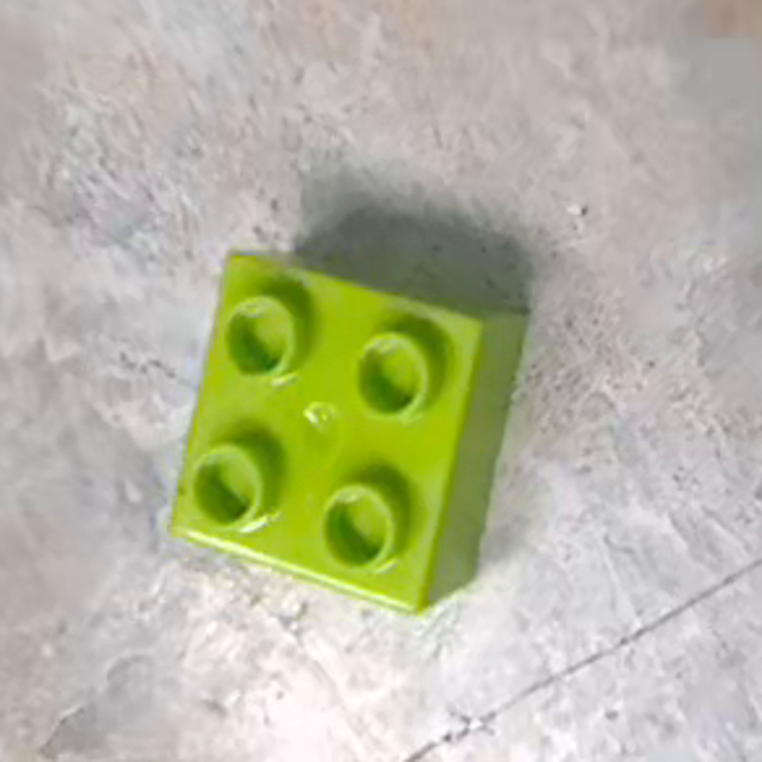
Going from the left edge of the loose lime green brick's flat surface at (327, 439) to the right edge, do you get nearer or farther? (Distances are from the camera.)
Nearer
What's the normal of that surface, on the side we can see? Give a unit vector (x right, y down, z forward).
(-0.32, 0.03, -0.95)
